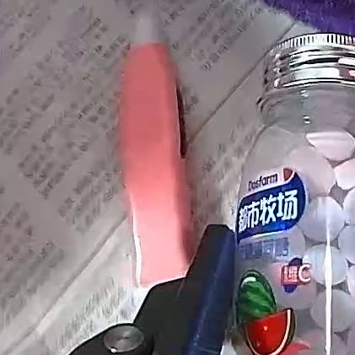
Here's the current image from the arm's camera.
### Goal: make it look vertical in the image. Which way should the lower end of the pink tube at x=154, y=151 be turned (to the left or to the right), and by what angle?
turn it 6° left

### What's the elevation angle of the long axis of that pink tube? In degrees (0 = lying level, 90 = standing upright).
5°

